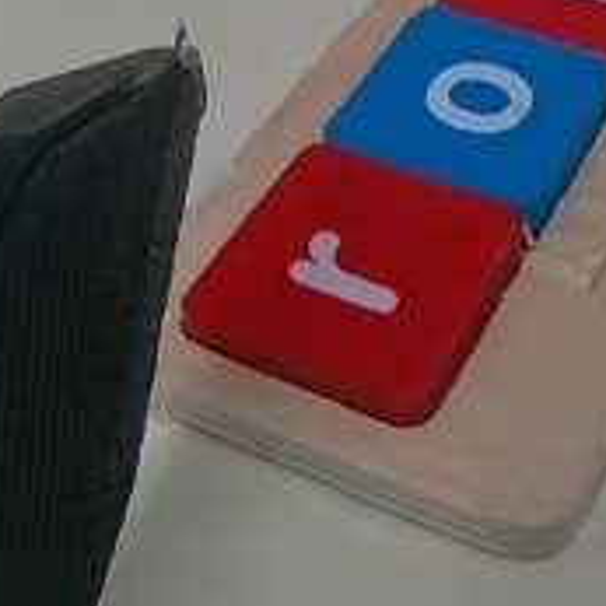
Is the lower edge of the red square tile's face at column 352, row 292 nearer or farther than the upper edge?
Nearer.

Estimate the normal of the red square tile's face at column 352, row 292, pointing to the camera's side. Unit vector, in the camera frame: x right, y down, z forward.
x=-0.11, y=-0.60, z=-0.79

